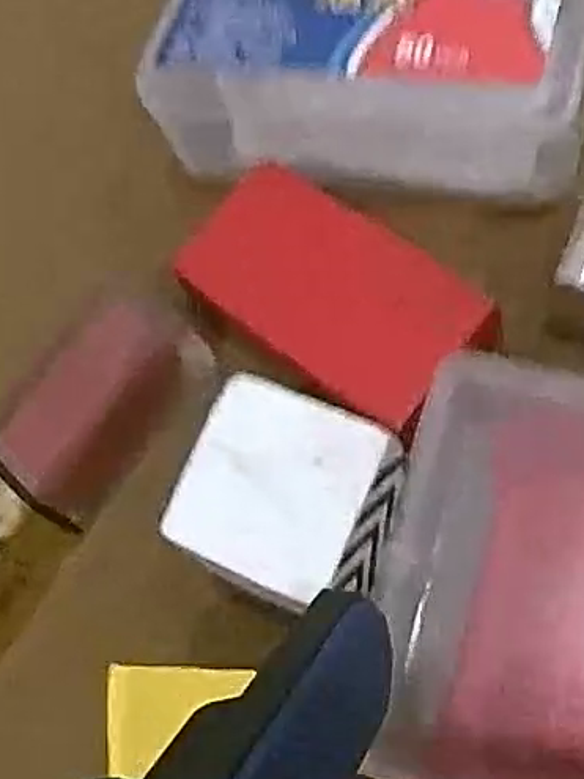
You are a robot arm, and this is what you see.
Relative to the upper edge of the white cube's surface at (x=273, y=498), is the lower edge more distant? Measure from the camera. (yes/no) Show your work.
Normal (right, down, forward): x=-0.31, y=-0.34, z=-0.89
Result: No
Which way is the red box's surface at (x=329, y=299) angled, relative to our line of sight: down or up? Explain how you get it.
Normal (right, down, forward): x=-0.32, y=-0.40, z=-0.86
Result: Up
